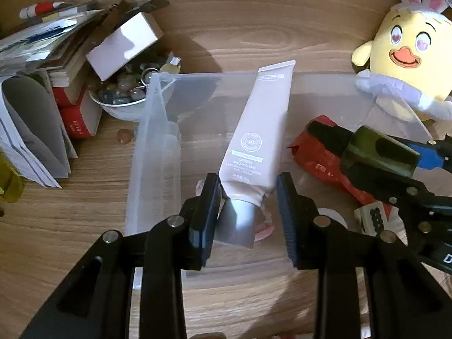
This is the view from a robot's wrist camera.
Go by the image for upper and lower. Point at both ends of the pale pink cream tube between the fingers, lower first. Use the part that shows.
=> (229,244) and (278,56)
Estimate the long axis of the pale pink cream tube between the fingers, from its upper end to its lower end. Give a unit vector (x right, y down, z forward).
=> [-0.28, 0.86, -0.42]
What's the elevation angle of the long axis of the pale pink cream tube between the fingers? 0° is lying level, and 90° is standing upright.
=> 6°
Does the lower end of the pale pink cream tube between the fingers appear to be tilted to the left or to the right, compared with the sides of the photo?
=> left
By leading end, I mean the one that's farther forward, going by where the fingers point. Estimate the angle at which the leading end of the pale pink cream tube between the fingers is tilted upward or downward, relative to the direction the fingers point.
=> 36° up
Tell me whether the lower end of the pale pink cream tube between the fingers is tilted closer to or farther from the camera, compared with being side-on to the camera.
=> closer
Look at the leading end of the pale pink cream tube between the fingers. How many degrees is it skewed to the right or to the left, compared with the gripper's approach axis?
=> 16° right
